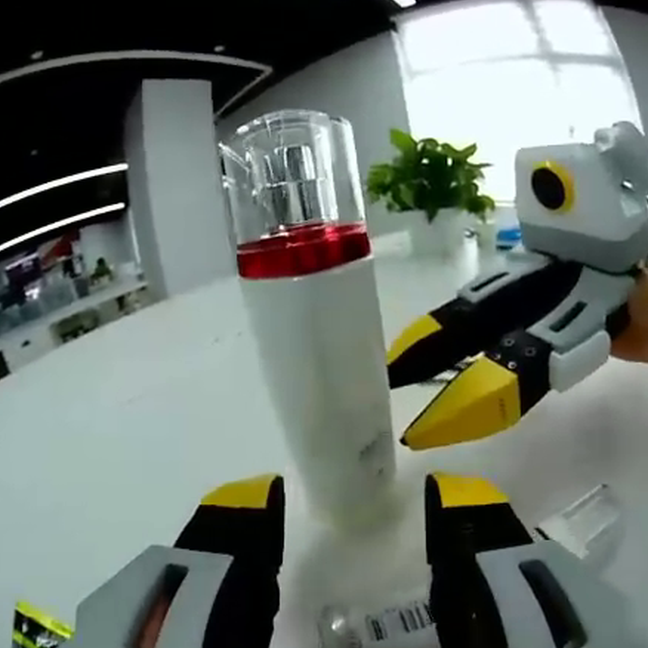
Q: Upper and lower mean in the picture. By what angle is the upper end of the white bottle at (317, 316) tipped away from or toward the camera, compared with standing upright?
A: away by 3 degrees
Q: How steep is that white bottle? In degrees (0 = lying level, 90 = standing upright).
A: 87 degrees
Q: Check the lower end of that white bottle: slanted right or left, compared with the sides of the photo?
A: right
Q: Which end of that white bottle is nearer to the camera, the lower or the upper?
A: upper
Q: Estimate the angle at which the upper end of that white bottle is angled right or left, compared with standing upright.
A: 0 degrees
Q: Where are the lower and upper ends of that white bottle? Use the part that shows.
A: (356, 523) and (287, 110)
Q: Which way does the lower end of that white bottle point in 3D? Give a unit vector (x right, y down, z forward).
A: (0.15, 0.95, 0.28)
